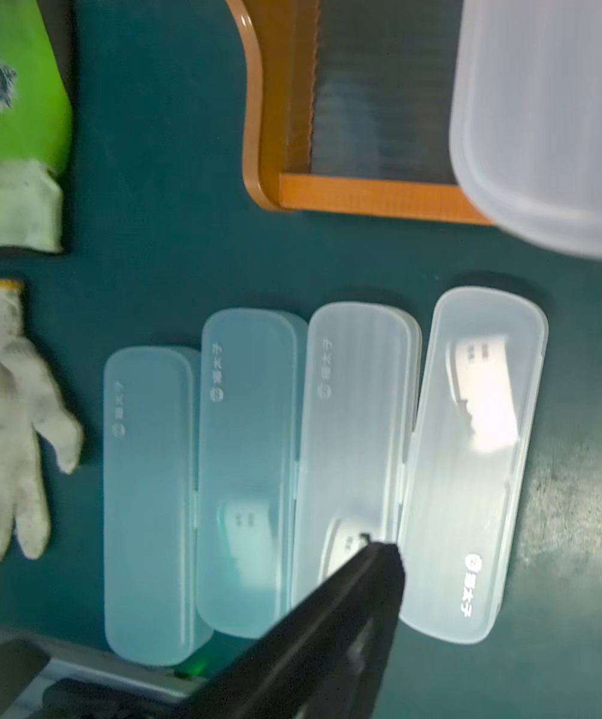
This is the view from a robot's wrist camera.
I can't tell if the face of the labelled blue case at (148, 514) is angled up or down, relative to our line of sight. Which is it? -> down
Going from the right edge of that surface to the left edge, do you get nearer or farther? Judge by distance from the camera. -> farther
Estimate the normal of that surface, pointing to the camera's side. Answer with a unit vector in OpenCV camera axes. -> [-0.64, 0.07, -0.77]
